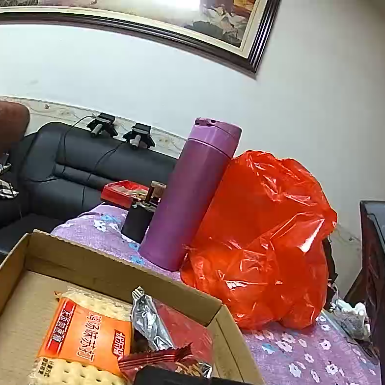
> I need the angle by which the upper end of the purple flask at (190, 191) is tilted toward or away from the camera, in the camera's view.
Away from the camera by 4°.
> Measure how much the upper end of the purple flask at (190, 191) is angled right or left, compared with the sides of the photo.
Right by 24°.
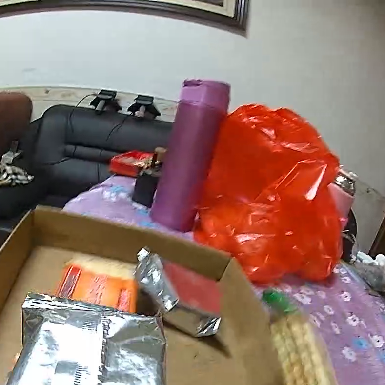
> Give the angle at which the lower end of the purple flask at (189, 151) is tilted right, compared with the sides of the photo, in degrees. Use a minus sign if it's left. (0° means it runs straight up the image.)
-15
